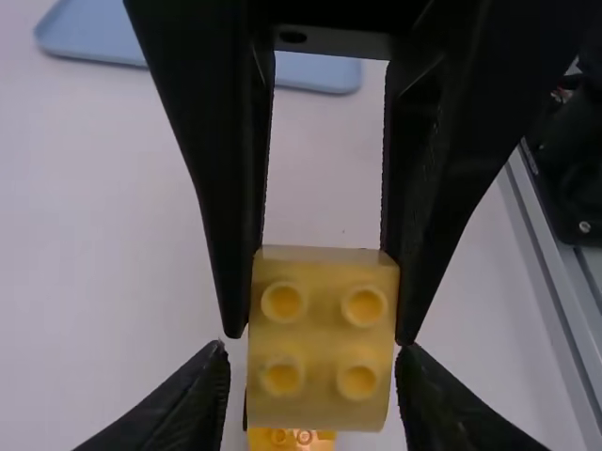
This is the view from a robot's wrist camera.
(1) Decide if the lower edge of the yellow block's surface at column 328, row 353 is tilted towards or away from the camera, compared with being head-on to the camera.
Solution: away
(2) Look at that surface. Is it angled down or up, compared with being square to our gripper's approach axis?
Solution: up
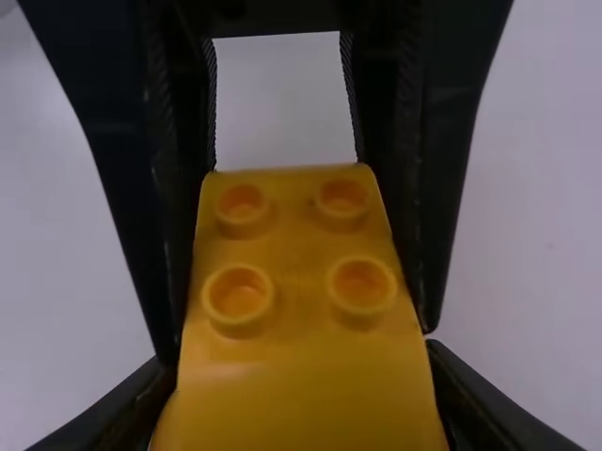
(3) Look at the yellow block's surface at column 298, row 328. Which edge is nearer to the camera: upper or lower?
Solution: lower
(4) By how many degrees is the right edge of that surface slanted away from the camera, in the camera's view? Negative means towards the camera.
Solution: 0
